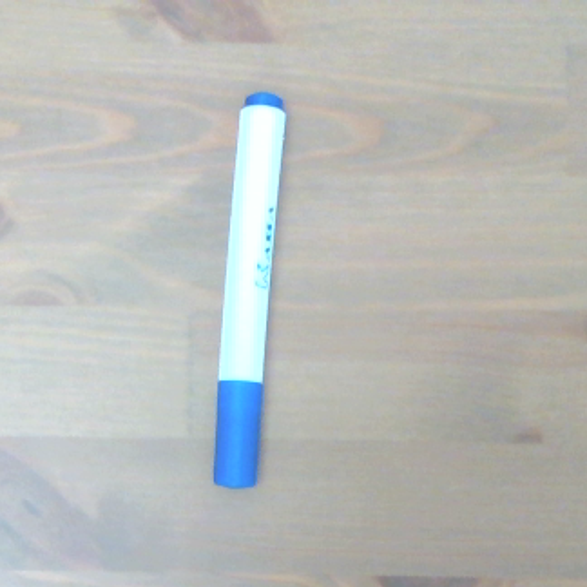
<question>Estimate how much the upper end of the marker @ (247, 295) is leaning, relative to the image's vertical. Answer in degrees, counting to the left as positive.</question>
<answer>-4</answer>
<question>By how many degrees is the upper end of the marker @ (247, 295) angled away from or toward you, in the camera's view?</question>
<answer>9° away</answer>
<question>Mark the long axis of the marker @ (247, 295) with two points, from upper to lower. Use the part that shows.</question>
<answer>(262, 92) and (232, 488)</answer>
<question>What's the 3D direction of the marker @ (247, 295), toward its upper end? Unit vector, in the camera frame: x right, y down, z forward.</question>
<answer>[0.07, -0.98, 0.16]</answer>
